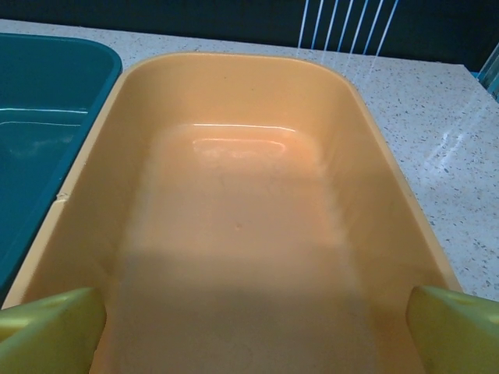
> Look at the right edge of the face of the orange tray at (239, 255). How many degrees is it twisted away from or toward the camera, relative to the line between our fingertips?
Away from the camera by 5°.
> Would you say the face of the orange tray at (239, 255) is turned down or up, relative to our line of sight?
Up.
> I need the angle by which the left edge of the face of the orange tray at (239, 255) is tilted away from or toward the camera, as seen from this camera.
Toward the camera by 3°.
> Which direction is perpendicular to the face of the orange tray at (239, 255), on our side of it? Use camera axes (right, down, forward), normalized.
x=0.07, y=-0.68, z=-0.73
